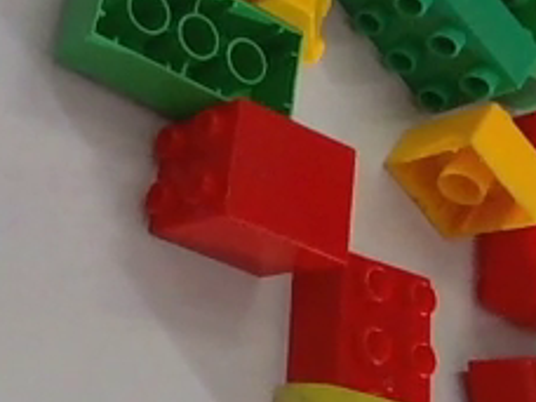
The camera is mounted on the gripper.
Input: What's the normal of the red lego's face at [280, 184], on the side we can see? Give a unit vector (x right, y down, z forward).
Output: x=0.65, y=-0.19, z=-0.74
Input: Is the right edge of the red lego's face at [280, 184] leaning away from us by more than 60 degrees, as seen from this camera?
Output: No.
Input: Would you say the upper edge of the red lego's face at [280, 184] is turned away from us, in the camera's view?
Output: Yes.
